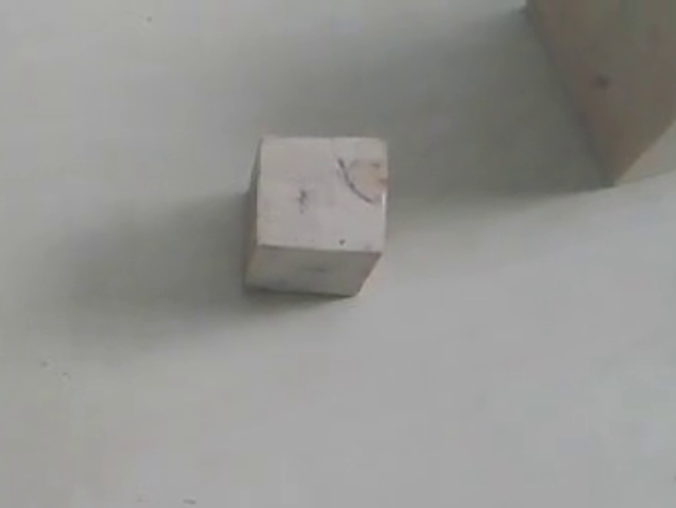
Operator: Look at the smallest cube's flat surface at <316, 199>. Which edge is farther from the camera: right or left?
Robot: right
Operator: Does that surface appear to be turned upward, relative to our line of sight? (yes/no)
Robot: yes
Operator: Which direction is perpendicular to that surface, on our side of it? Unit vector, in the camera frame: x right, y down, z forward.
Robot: [0.18, -0.39, -0.90]
